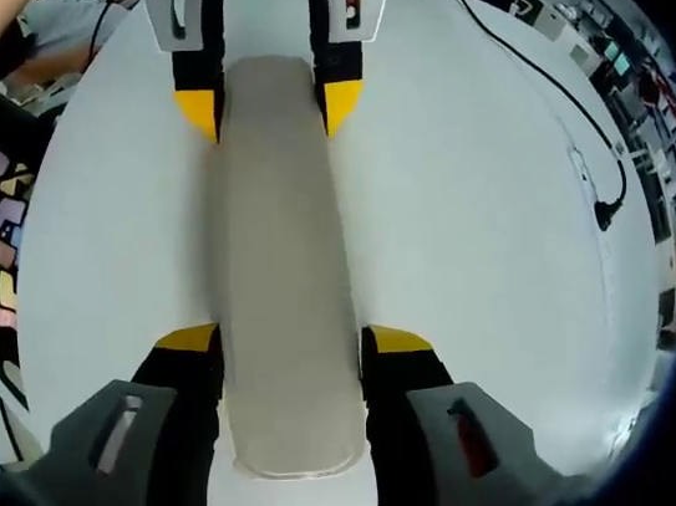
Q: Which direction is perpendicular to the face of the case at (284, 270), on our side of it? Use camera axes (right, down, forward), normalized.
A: [0.21, -0.29, -0.94]
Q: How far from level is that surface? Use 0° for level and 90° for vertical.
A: 5°
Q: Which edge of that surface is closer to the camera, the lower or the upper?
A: lower
